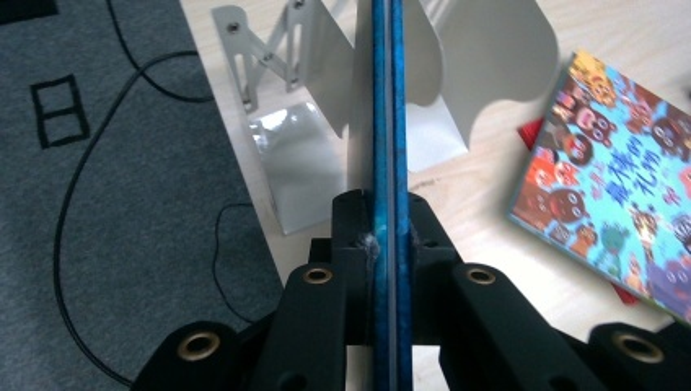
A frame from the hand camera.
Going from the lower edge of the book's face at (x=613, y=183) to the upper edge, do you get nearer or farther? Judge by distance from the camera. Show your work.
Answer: Normal (right, down, forward): (0.17, -0.26, -0.95)
Result: Farther
